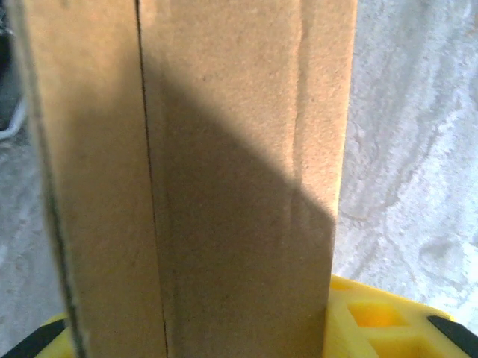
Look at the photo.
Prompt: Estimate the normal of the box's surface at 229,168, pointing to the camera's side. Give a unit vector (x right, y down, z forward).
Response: [0.13, 0.25, -0.96]

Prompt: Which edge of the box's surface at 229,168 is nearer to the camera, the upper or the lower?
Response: upper

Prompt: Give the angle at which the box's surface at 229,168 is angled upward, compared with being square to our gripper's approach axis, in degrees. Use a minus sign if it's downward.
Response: 11

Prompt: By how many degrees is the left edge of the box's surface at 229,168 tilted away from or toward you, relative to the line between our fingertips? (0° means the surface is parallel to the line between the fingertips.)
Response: toward by 9°

